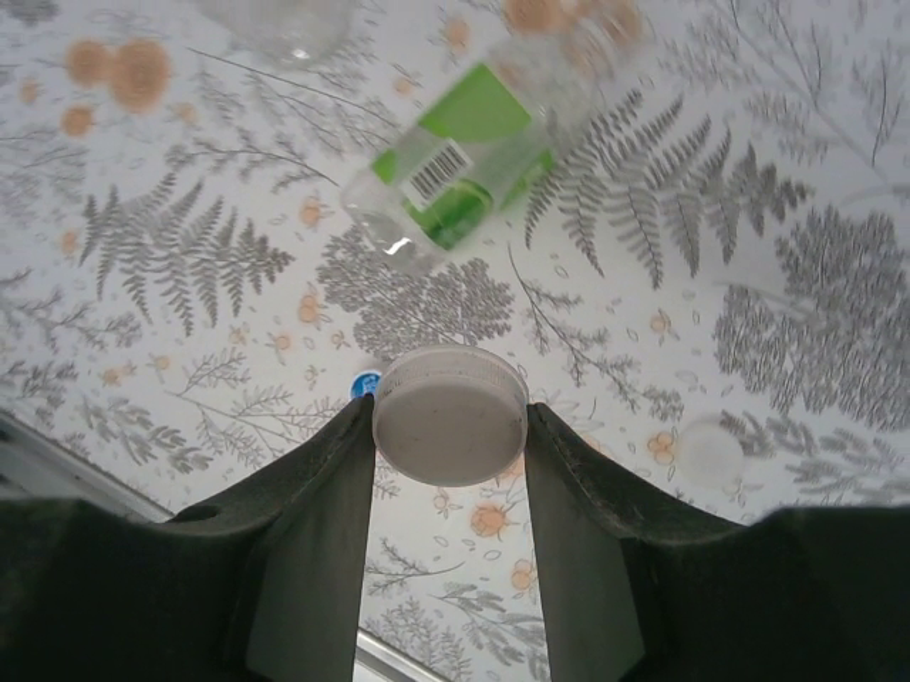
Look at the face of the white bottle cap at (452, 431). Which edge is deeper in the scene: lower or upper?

Lower.

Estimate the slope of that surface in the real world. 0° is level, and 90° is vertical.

32°.

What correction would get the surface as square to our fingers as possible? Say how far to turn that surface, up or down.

Turn it down by 18°.

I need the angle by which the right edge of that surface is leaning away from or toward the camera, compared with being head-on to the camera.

Toward by 2°.

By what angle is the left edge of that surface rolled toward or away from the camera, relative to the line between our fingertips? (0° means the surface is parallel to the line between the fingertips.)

Away by 1°.

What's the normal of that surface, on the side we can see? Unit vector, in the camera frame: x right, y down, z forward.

[-0.03, 0.54, -0.84]

